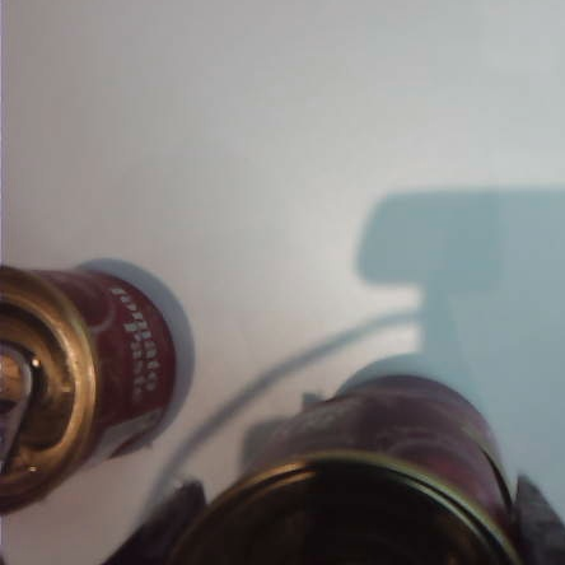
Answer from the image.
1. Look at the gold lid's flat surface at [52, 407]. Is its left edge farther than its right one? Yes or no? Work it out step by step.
Normal (right, down, forward): [-0.28, -0.03, -0.96]
Result: yes
